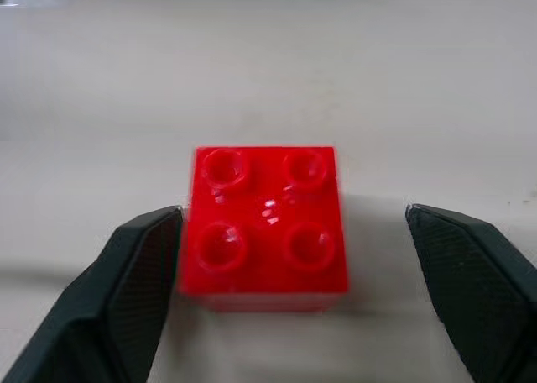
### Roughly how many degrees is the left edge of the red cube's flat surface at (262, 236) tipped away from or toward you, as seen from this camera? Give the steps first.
Normal (right, down, forward): x=0.00, y=-0.42, z=-0.91
Result: away from me by 1°

